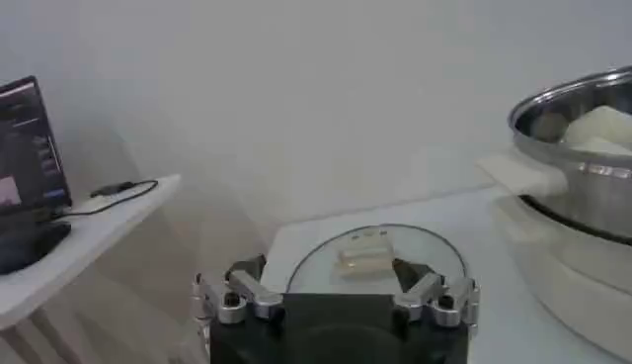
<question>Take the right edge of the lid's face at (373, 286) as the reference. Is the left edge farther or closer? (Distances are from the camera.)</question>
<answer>farther</answer>
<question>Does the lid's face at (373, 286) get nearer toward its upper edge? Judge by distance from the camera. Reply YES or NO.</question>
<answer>NO</answer>
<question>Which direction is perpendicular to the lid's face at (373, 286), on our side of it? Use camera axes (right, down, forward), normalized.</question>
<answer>[-0.28, -0.88, -0.37]</answer>
